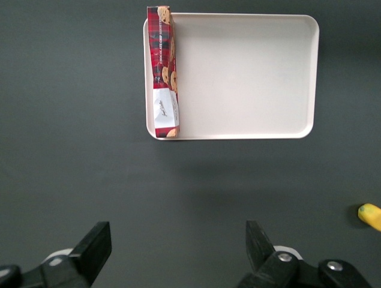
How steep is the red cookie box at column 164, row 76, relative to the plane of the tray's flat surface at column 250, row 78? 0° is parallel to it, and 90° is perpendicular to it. 2 deg
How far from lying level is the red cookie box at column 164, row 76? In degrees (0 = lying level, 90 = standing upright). 1 deg
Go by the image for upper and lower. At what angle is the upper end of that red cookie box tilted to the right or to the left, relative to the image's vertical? to the left by 4 deg
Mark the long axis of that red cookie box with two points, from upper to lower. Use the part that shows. column 159, row 6 and column 168, row 137
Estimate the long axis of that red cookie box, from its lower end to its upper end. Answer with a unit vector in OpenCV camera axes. x=-0.06, y=-0.99, z=-0.12
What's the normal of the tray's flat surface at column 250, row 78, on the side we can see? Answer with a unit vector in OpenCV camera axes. x=0.04, y=0.15, z=-0.99
